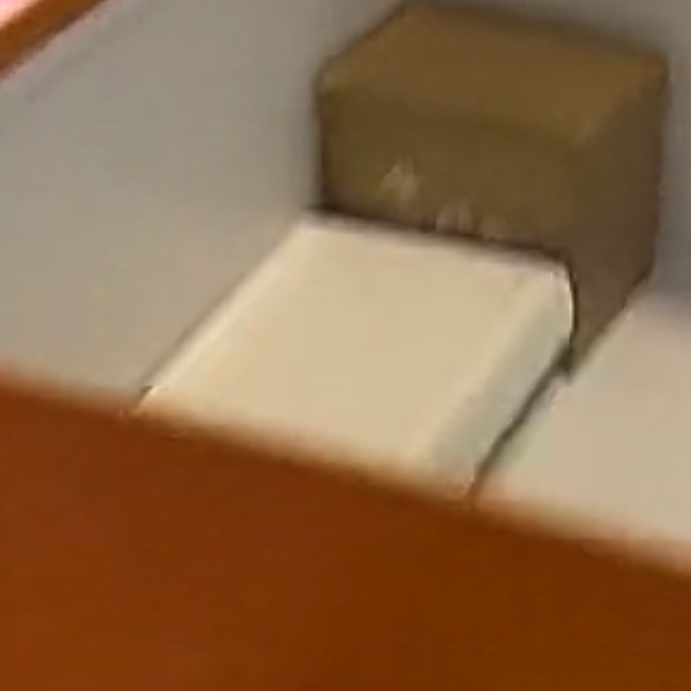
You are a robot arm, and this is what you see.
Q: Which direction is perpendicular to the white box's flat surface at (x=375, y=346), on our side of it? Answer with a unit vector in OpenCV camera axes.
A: x=-0.08, y=-0.80, z=-0.60
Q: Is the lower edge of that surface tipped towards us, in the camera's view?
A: yes
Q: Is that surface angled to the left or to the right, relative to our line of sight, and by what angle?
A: 7° to the left
